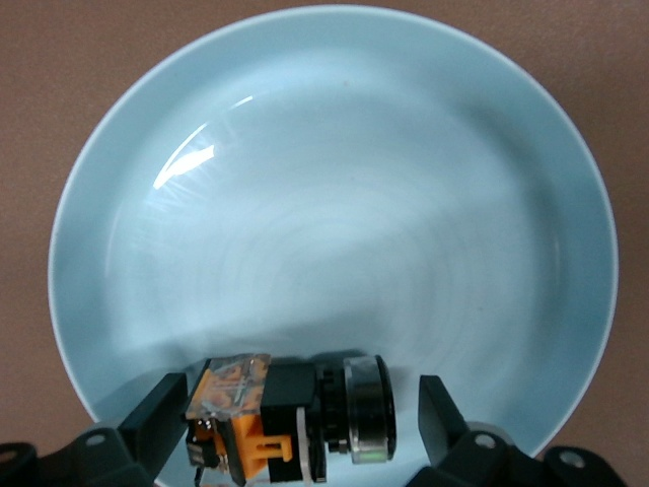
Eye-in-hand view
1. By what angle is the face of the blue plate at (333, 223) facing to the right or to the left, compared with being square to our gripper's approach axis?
To the right by 2°
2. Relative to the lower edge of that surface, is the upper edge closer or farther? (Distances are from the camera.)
Closer
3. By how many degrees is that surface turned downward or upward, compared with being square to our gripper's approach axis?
Downward by 11°
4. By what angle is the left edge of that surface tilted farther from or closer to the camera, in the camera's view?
Closer to the camera by 3°
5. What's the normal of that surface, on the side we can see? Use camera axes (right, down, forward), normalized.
x=0.03, y=0.27, z=-0.96
